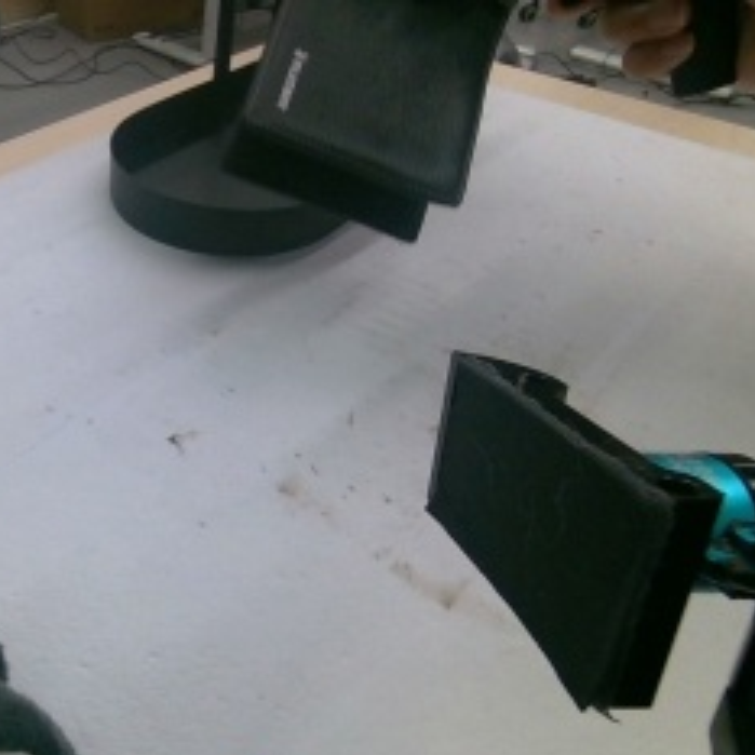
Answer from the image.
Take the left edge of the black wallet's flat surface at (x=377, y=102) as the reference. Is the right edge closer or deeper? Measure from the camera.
deeper
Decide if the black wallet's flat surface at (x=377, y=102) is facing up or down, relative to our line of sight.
up
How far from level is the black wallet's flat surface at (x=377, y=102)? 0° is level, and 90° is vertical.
40 degrees
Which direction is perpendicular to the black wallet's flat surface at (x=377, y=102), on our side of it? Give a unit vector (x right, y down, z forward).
(0.28, -0.15, -0.95)
